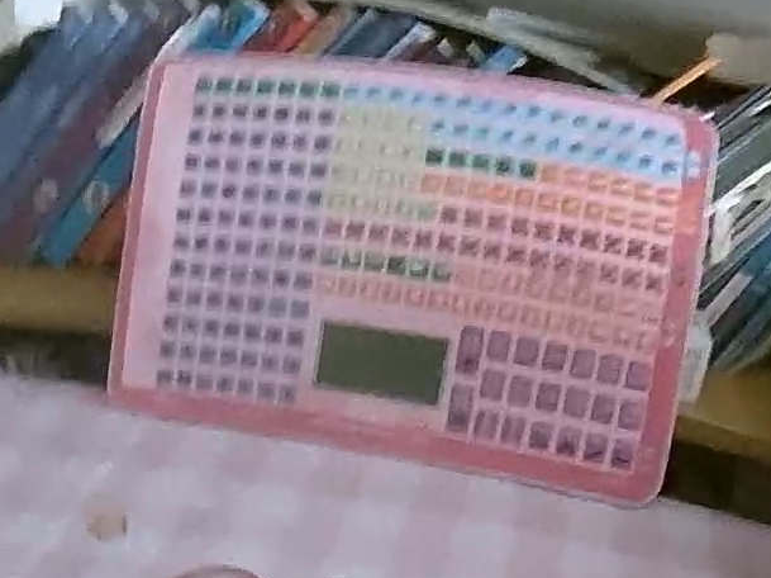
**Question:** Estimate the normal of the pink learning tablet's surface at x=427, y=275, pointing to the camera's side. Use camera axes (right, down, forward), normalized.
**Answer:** (-0.18, -0.08, -0.98)

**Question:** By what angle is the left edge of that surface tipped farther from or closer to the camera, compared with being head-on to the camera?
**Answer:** 8° farther from the camera

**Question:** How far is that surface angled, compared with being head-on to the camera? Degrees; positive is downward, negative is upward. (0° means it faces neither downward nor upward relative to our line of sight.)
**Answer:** -6

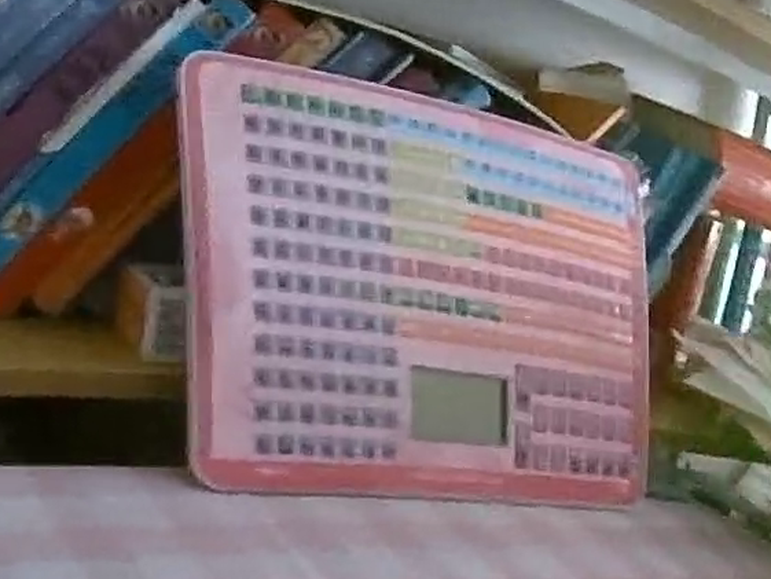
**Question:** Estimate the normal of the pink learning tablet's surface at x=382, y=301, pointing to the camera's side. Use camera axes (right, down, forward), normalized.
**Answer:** (0.57, -0.11, -0.82)

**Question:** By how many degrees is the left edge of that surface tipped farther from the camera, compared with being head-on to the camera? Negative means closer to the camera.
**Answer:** -35

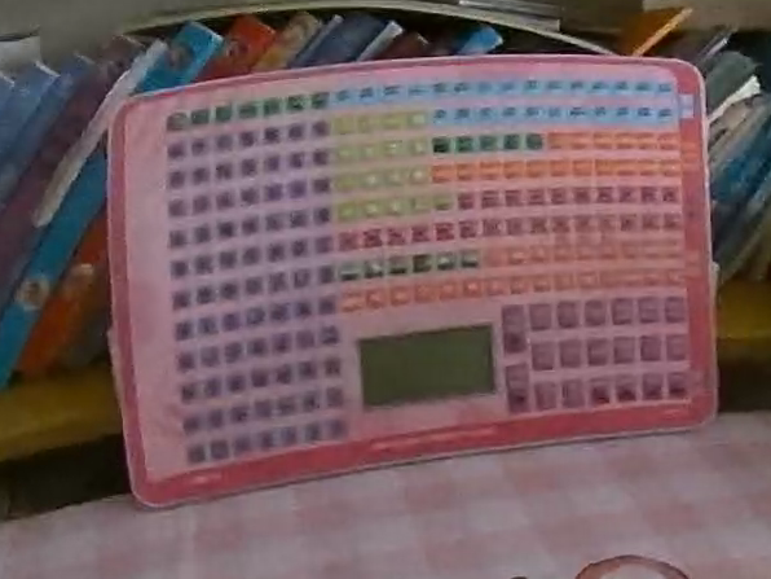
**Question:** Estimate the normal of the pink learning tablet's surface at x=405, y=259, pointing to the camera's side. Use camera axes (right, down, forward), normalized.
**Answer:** (0.08, -0.12, -0.99)

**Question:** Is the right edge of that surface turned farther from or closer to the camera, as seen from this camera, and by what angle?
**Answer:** 6° farther from the camera

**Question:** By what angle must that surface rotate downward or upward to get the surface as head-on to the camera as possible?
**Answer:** turn it 9° downward

